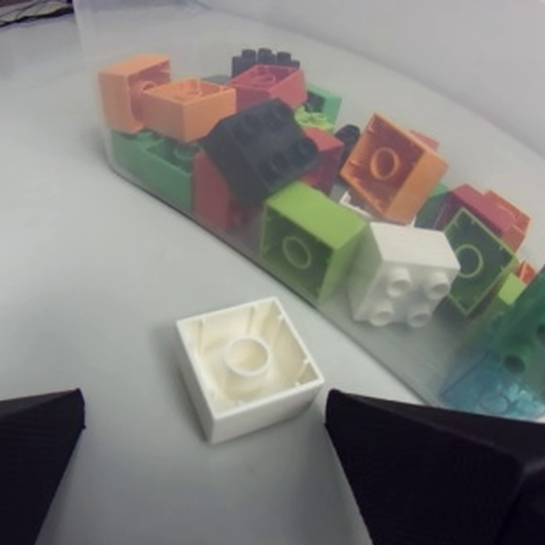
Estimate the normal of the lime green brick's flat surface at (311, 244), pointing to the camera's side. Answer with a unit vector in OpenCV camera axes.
x=-0.66, y=0.53, z=-0.54
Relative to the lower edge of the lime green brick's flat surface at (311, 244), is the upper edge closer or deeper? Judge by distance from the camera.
Closer.
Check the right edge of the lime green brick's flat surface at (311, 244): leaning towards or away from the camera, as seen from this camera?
Towards the camera.
